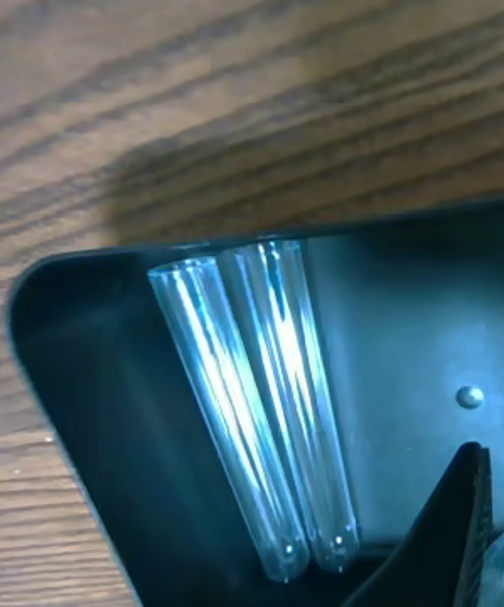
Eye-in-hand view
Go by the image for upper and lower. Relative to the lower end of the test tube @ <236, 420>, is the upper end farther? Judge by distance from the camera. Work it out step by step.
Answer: Ends: upper <178, 262>; lower <294, 579>
Axis, lower to upper (right, down, forward): [-0.27, -0.94, -0.21]
Result: No.
